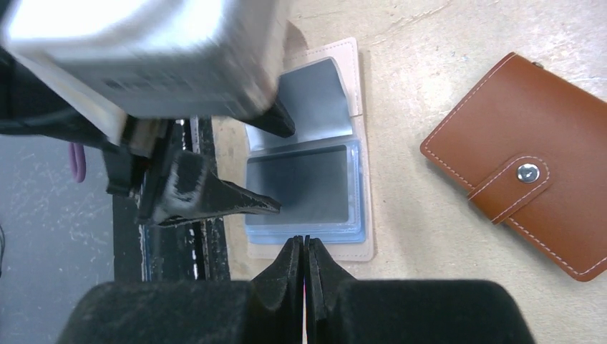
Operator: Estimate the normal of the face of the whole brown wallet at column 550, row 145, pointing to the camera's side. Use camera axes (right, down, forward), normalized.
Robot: (-0.48, -0.11, -0.87)
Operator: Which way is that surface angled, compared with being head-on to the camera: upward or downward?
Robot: Upward.
